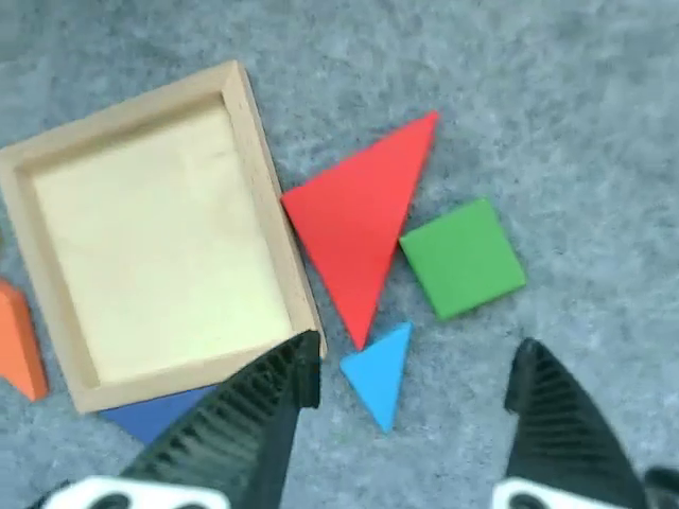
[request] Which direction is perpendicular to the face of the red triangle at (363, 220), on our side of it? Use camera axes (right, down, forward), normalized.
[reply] [-0.24, 0.11, -0.96]
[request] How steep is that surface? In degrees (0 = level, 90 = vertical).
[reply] 1°
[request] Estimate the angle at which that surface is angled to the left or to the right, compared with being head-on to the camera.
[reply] Left by 11°
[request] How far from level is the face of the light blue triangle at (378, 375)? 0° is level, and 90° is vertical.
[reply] 3°
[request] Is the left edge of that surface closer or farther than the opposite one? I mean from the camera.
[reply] Farther
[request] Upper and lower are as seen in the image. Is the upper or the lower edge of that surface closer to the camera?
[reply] Upper
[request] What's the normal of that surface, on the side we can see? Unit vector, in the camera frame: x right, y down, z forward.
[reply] [-0.25, 0.15, -0.96]
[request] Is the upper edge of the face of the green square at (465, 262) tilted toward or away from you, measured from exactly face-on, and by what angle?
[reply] Toward by 7°
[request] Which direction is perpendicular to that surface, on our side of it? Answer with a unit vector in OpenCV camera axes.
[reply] [-0.22, 0.10, -0.97]
